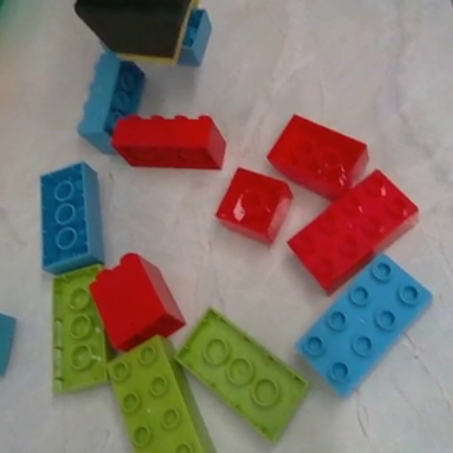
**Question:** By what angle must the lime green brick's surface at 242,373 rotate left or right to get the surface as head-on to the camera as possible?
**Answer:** Turn it right by 14 degrees

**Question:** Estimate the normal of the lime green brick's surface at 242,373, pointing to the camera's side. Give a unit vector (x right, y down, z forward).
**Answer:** (-0.27, -0.36, -0.90)

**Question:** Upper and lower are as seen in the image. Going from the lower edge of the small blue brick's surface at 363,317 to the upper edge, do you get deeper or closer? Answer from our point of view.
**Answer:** Deeper

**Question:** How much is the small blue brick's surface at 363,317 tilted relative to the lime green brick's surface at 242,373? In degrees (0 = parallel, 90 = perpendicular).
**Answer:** 1 degree

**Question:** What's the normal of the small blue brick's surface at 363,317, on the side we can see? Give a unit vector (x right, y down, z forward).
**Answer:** (-0.28, -0.34, -0.90)

